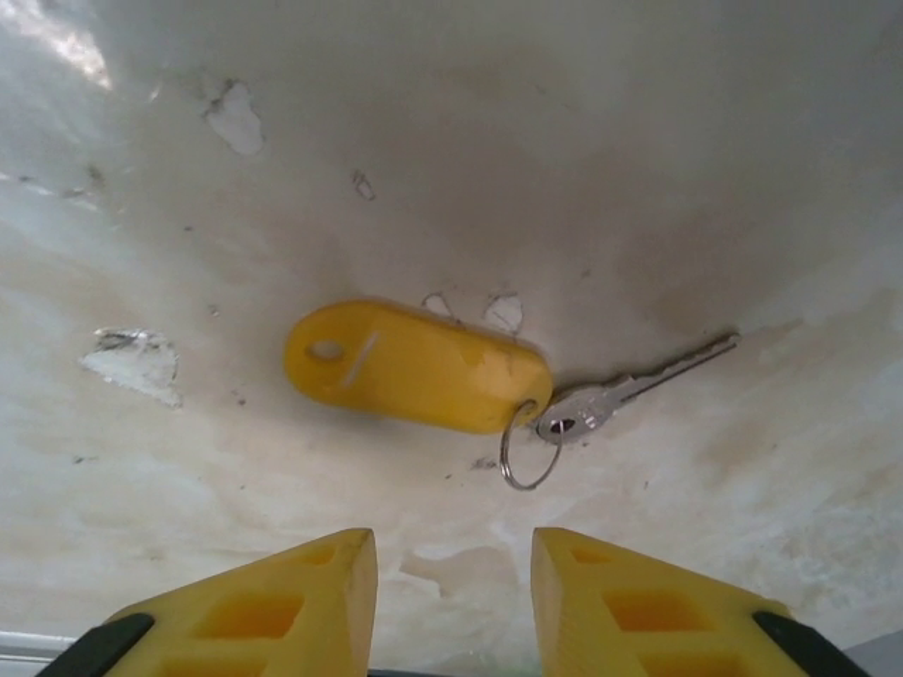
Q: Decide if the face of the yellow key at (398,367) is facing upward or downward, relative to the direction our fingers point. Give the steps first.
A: Normal (right, down, forward): x=0.18, y=0.65, z=-0.74
Fingers: x=0.00, y=-0.43, z=0.91
Result: Downward
